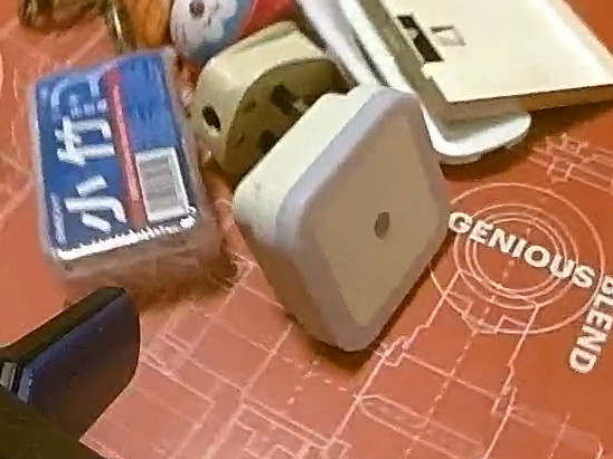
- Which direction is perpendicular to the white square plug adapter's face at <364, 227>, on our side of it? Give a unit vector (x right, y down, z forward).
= [0.73, 0.25, -0.64]
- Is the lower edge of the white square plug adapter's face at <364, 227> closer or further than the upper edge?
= Further
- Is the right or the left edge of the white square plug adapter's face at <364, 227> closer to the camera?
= Left
